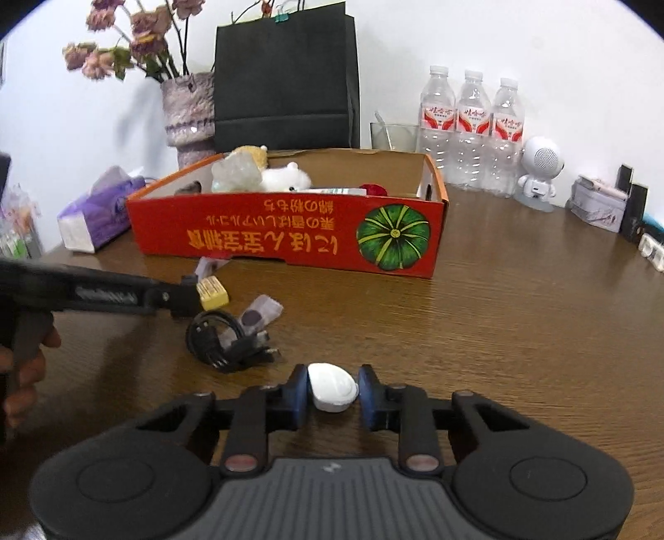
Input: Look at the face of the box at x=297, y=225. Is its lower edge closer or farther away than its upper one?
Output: Farther away
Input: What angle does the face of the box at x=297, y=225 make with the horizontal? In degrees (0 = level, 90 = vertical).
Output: 87°
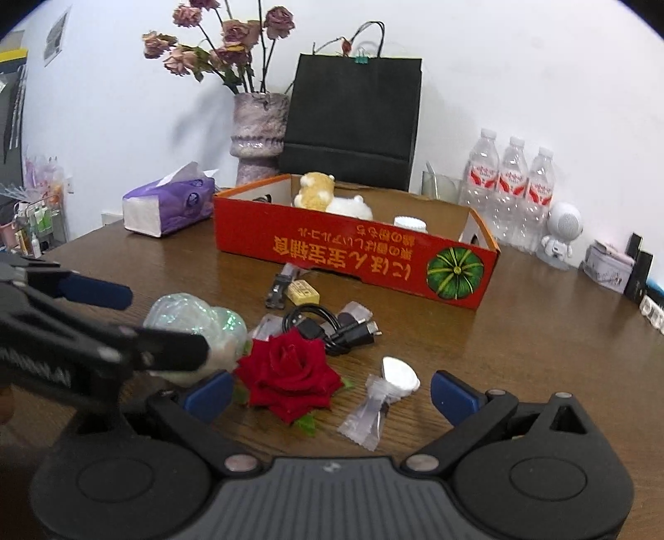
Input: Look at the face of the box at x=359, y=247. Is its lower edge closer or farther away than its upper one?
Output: Farther away
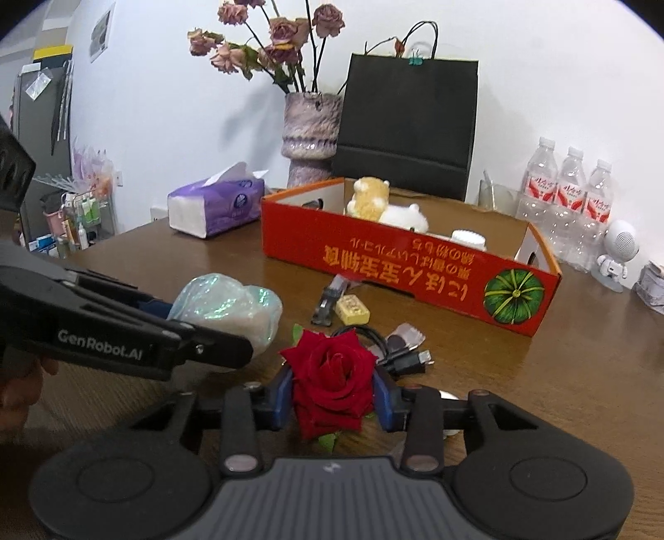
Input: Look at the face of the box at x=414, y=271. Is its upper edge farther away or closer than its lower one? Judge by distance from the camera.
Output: Closer
